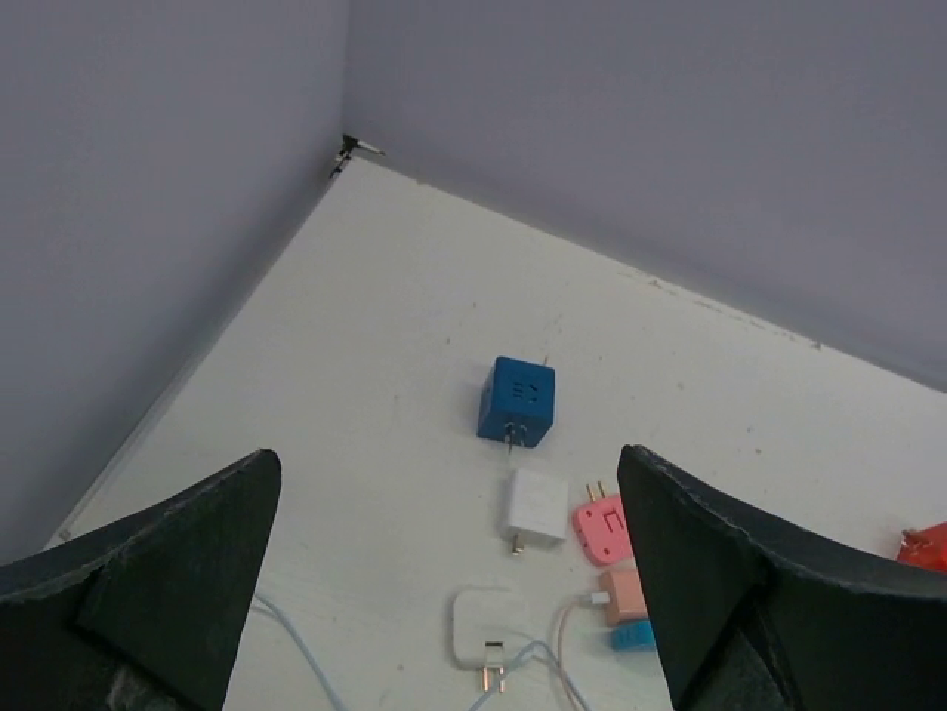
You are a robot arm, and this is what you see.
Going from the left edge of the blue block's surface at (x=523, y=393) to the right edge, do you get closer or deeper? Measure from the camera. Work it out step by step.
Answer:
Normal (right, down, forward): (0.20, -0.53, -0.82)
Result: Deeper
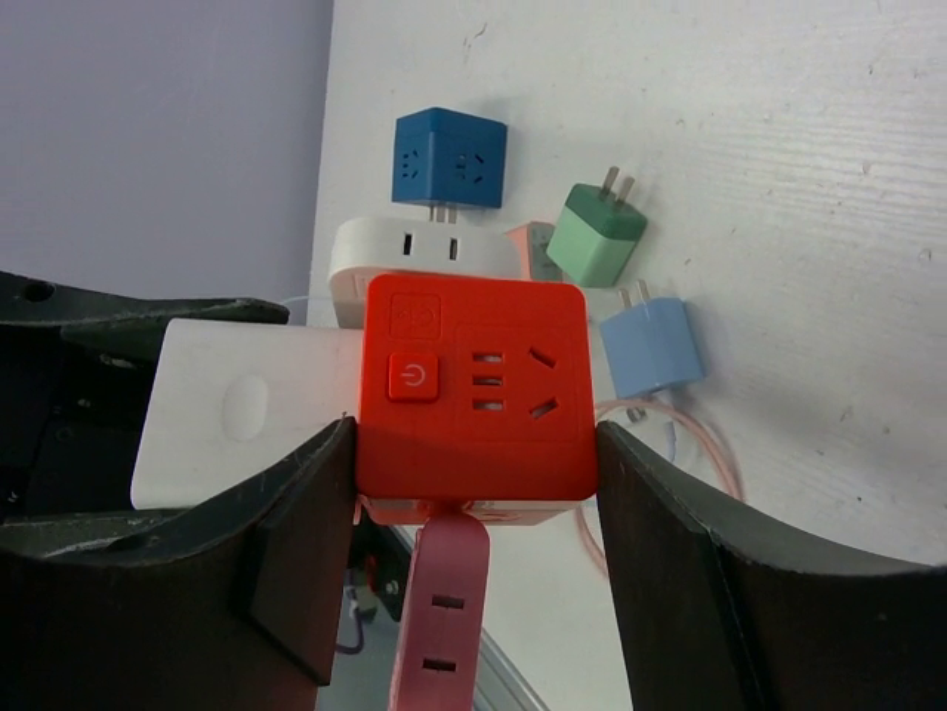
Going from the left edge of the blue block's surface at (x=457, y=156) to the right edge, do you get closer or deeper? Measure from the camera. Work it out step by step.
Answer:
Normal (right, down, forward): (0.52, 0.21, -0.83)
Result: Deeper
